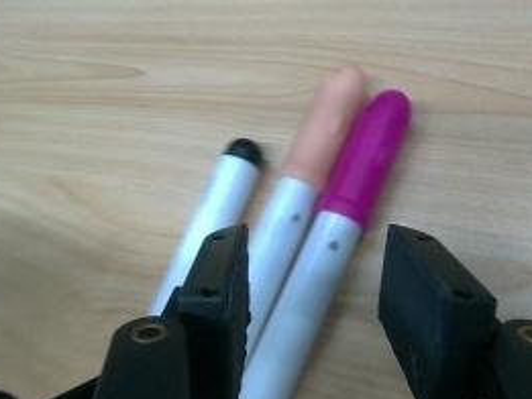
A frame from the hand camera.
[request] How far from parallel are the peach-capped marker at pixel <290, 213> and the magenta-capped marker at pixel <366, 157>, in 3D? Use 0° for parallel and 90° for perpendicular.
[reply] 5 degrees.
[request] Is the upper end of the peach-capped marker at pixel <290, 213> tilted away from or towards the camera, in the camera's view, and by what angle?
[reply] Away from the camera by 16 degrees.
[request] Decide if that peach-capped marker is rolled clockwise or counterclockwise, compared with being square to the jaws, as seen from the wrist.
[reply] Clockwise.
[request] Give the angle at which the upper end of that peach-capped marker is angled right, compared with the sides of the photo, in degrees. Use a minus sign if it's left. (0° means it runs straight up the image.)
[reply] 21
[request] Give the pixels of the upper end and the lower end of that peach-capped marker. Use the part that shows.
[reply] <347, 63> and <237, 355>
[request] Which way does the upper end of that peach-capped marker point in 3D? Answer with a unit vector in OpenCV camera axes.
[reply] (0.35, -0.90, 0.25)
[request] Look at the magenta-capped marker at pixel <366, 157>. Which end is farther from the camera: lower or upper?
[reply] The upper end.
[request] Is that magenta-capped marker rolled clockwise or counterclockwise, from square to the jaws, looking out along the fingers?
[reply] Clockwise.
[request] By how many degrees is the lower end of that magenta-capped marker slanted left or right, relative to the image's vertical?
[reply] Left by 25 degrees.
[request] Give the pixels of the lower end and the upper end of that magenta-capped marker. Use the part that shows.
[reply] <338, 219> and <397, 90>
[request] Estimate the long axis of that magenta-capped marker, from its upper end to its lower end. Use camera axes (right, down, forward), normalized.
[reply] (-0.43, 0.86, -0.26)
